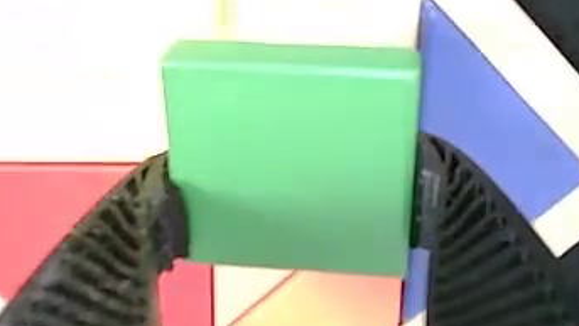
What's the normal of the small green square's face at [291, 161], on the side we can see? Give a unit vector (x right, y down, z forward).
(-0.15, 0.45, -0.88)

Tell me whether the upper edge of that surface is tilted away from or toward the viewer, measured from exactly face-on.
toward

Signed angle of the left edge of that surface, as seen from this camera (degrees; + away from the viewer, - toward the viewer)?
9

